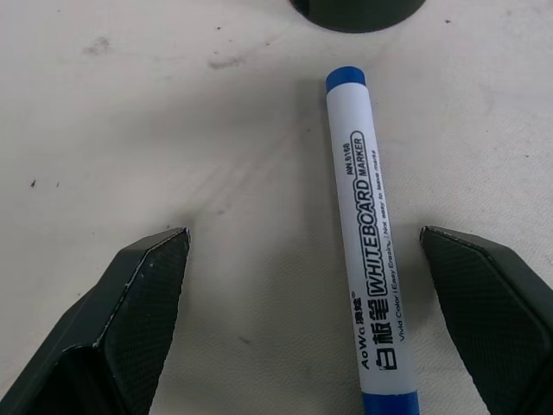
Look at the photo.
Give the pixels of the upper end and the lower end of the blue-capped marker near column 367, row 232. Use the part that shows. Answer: column 342, row 66 and column 393, row 414
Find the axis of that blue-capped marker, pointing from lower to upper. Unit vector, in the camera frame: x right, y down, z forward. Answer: [-0.06, -0.95, 0.32]
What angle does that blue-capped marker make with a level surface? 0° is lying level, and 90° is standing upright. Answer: 4°
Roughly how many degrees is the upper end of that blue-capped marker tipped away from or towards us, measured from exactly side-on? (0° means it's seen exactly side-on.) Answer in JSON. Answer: {"direction": "away", "degrees": 16}
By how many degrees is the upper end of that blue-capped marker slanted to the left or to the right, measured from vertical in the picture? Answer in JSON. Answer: {"direction": "left", "degrees": 8}
